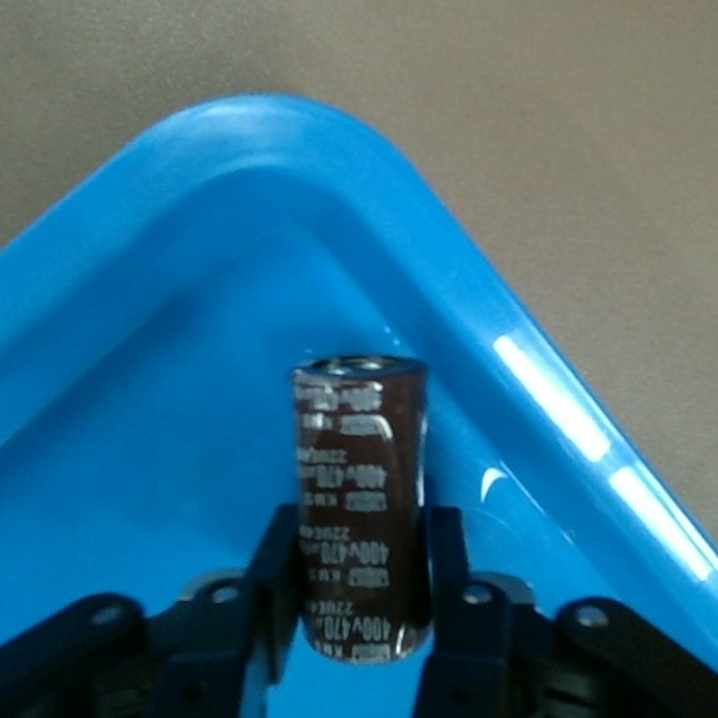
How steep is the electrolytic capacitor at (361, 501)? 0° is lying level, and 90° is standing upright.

1°

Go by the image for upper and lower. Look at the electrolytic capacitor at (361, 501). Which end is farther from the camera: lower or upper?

lower

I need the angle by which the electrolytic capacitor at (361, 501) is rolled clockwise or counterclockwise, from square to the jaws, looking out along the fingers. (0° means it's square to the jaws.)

counterclockwise by 1°

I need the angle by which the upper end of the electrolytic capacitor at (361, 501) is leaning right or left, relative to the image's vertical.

left by 2°

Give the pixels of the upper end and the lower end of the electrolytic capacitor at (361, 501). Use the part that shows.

(355, 356) and (367, 663)

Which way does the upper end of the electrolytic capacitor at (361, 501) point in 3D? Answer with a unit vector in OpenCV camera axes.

x=-0.04, y=-0.99, z=-0.13

